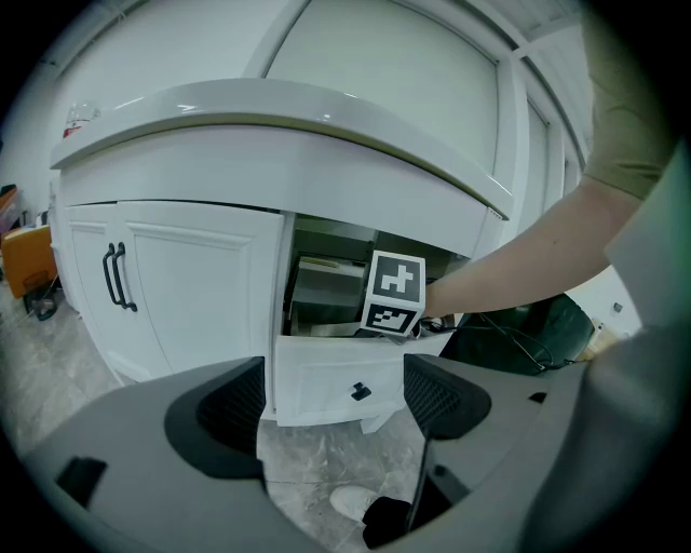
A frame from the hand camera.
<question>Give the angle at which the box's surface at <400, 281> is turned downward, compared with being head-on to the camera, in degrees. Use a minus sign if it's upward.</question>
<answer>-25</answer>
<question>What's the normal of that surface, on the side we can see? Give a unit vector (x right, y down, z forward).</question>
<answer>[-0.05, -0.44, -0.90]</answer>
